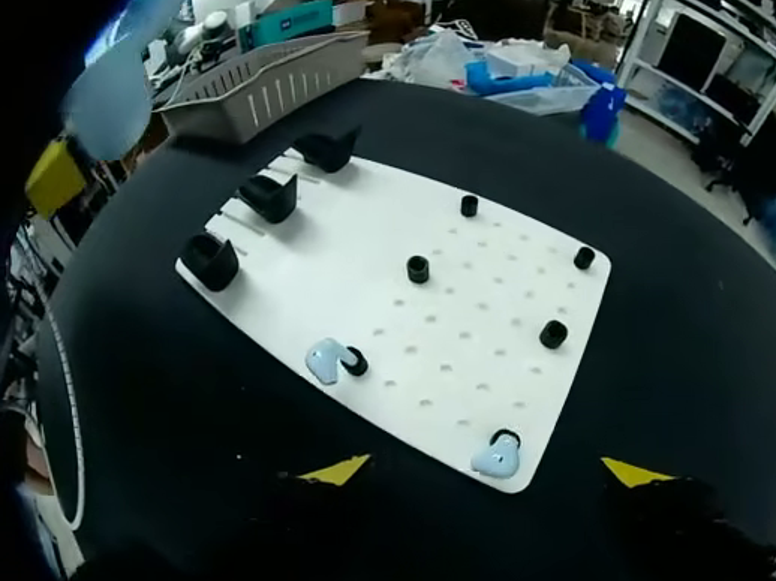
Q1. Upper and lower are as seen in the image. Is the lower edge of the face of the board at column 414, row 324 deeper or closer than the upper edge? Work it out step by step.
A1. Normal (right, down, forward): [-0.15, -0.53, -0.83]
Result: closer

